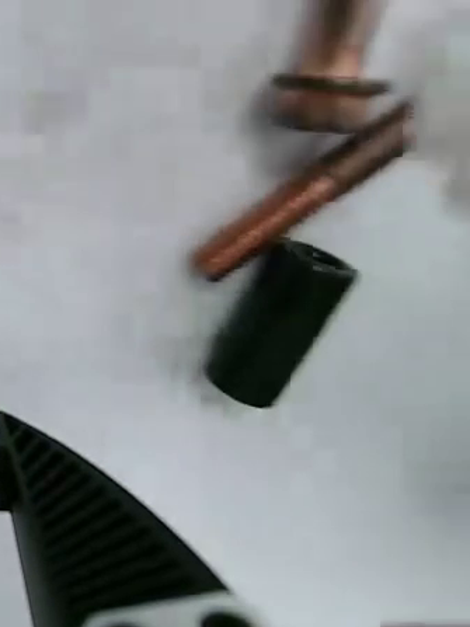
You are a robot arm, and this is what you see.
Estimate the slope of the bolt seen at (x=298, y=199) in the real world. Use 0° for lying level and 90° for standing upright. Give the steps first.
Ends: right (x=417, y=113); left (x=195, y=273)
Axis, left to right (right, down, forward): (0.81, -0.57, -0.12)
Up: (0.33, 0.43, -0.84)
Result: 7 deg
